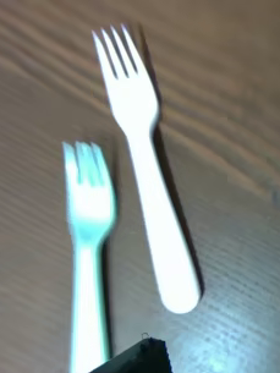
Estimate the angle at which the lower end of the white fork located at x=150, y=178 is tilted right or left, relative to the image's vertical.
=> right by 15 degrees
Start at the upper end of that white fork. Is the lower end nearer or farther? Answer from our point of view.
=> nearer
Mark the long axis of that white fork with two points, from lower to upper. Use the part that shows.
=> x=186, y=312 and x=111, y=27
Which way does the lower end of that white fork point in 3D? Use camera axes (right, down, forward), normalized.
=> (0.22, 0.96, -0.15)
